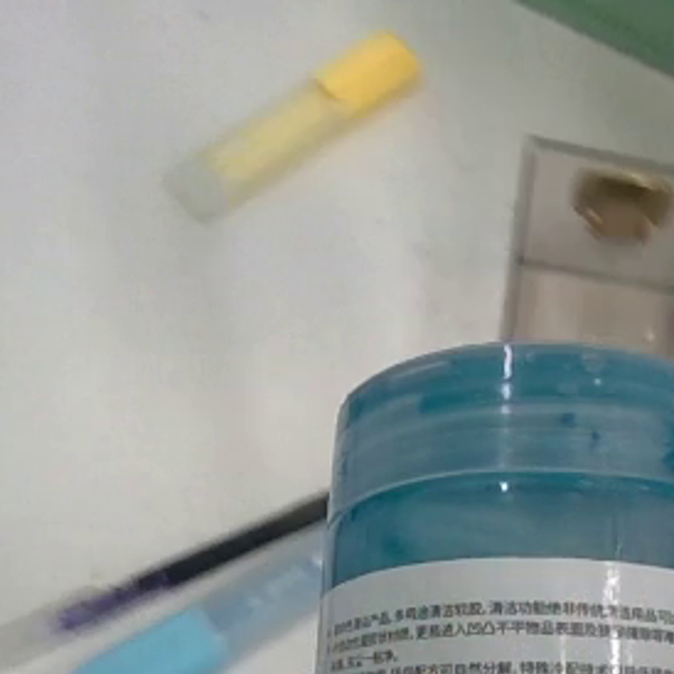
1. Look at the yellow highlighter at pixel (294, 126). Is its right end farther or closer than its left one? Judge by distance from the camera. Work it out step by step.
Ends: right (410, 47); left (180, 205)
Axis, left to right (right, down, forward): x=0.76, y=-0.60, z=0.26
Result: Farther
